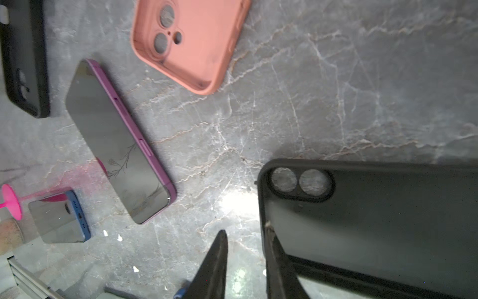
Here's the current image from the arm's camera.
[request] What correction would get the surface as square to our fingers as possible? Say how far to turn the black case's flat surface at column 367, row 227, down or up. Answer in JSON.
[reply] {"turn": "down", "degrees": 14}
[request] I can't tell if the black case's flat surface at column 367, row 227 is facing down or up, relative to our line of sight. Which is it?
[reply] down
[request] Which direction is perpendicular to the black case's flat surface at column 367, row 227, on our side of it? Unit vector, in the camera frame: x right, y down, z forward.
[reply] [-0.42, 0.23, -0.88]
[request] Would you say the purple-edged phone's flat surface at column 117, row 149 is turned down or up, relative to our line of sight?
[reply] down
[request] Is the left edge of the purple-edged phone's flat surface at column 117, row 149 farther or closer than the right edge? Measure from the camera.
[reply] farther
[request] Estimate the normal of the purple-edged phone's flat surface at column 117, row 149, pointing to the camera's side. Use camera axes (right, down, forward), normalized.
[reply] [-0.42, 0.26, -0.87]
